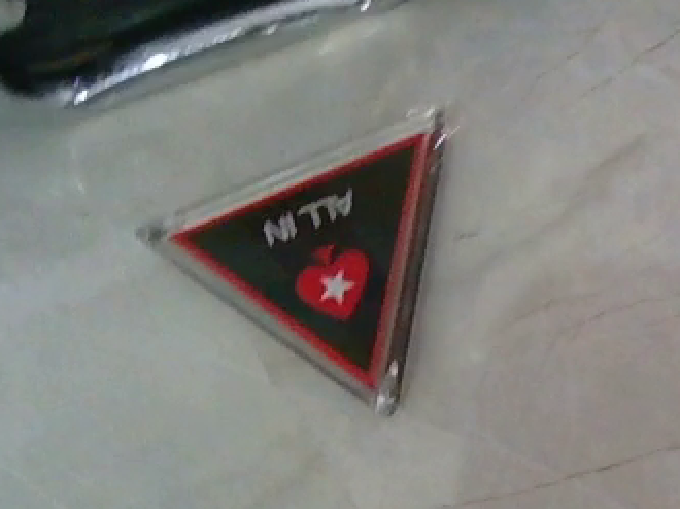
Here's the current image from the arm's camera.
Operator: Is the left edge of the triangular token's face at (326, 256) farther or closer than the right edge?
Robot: Farther.
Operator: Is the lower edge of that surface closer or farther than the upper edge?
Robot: Closer.
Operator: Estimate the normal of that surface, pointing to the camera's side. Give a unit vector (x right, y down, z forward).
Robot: x=-0.34, y=-0.42, z=-0.84
